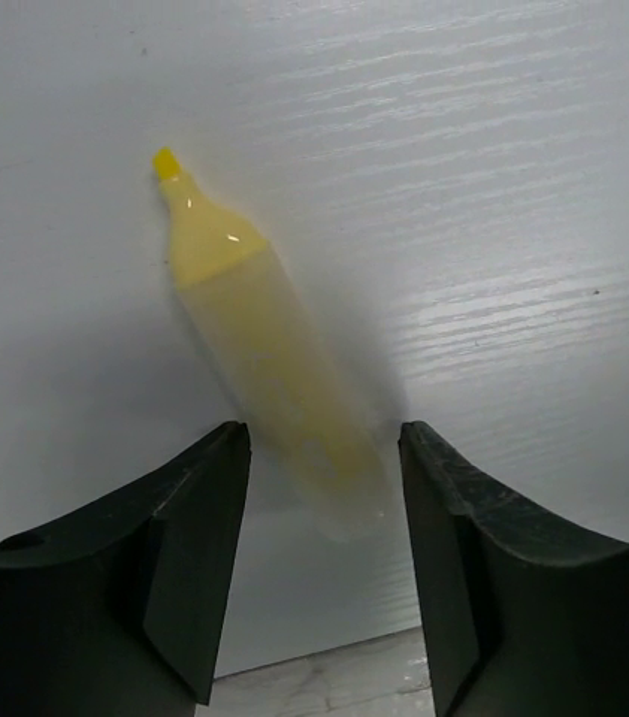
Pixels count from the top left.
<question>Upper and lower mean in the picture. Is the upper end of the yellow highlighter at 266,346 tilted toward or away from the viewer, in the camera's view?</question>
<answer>Toward</answer>
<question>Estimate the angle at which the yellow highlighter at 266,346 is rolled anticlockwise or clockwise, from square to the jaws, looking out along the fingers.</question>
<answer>Anticlockwise by 27°</answer>
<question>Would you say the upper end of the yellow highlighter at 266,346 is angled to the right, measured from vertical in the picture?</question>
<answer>No</answer>
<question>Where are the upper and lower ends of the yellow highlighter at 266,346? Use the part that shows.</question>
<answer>156,152 and 369,528</answer>
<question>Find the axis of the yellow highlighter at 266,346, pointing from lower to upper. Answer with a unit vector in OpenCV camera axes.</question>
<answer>x=-0.44, y=-0.83, z=-0.34</answer>
